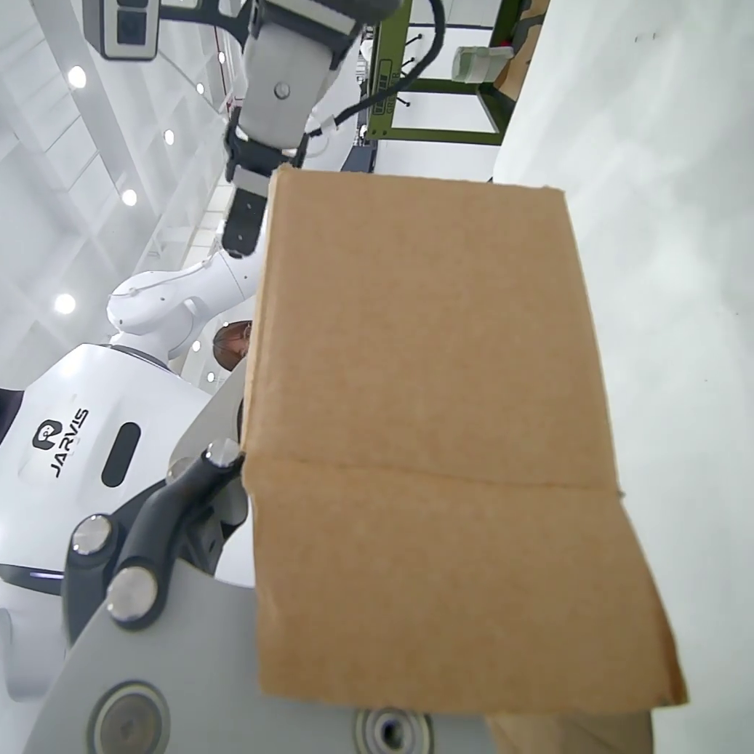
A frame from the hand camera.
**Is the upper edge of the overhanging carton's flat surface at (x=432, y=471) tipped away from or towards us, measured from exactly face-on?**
away from us

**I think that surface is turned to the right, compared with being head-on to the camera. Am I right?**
yes

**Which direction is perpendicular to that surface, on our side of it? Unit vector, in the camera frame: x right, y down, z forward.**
[0.19, -0.43, -0.88]

